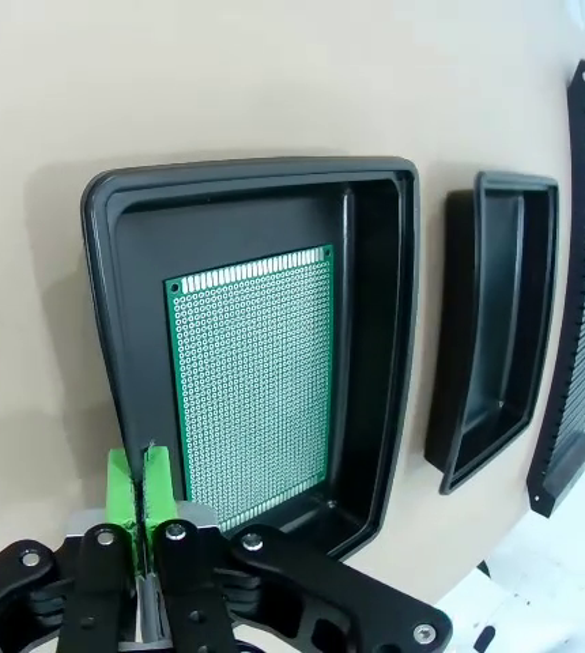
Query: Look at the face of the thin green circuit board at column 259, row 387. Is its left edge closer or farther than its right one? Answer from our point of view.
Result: closer
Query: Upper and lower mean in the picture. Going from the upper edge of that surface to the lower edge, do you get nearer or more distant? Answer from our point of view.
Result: more distant
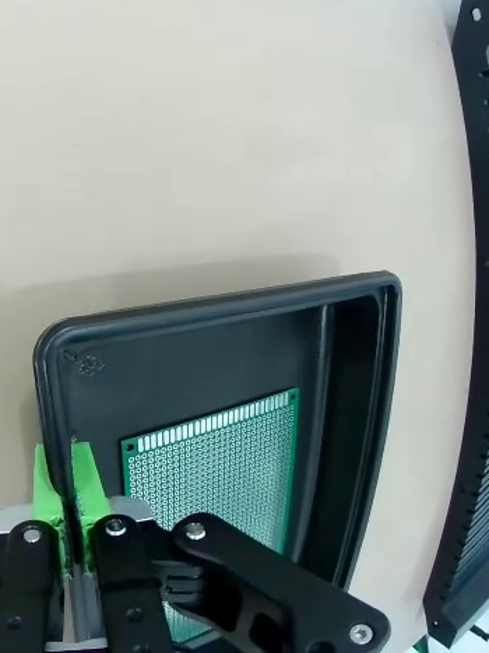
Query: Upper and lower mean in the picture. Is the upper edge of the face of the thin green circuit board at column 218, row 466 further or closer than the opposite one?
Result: closer
